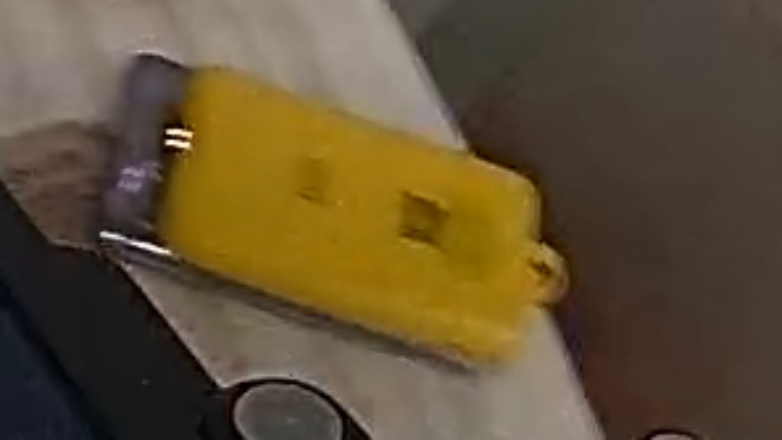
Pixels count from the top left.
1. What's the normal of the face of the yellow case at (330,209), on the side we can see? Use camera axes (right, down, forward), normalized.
[0.52, -0.43, -0.74]
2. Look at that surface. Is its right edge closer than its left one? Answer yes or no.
No.
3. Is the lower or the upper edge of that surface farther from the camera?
The upper edge.
